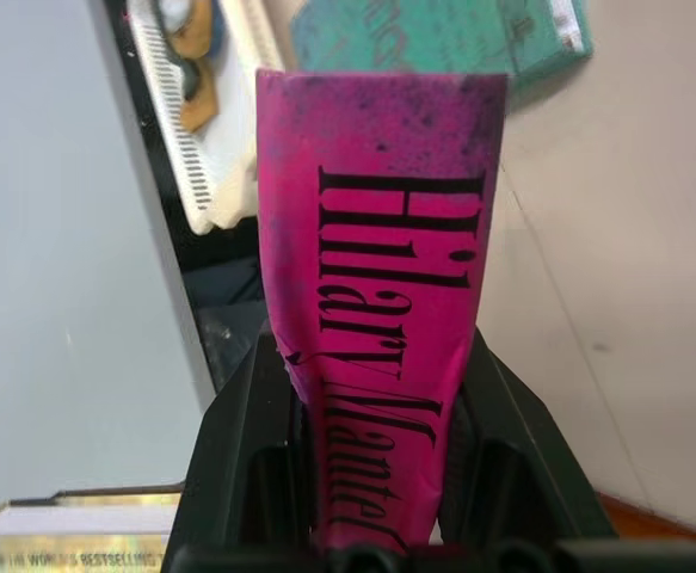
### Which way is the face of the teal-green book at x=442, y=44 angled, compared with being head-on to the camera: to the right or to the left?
to the left

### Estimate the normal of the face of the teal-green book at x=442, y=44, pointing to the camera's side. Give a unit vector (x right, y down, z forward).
x=-0.81, y=0.22, z=-0.54

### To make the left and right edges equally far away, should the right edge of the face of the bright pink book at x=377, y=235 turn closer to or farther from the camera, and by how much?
0 deg

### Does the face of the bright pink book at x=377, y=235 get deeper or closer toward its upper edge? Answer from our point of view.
closer

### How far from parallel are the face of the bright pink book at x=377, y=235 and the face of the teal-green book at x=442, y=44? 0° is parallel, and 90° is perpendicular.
51 deg

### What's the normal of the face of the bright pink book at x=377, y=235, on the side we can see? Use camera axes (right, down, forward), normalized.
x=-0.05, y=0.32, z=-0.95

